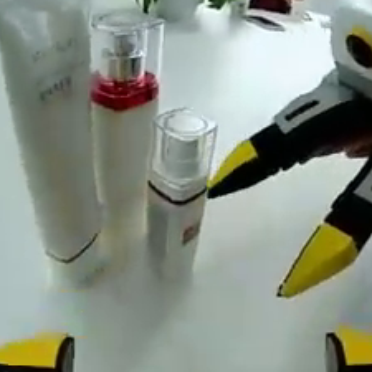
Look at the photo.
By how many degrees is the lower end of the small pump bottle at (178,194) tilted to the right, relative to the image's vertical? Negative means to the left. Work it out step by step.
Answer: Ends: lower (167,278); upper (189,109)
Result: -7
